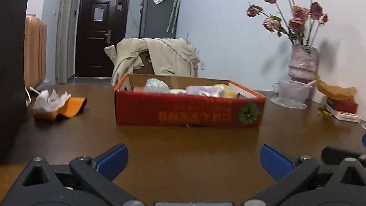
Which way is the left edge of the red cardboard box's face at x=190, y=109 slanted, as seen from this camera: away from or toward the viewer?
toward the viewer
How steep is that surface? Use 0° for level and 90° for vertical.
87 degrees
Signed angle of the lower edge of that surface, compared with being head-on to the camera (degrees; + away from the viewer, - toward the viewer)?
22
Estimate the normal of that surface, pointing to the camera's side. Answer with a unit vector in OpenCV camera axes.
[0.15, 0.35, -0.93]
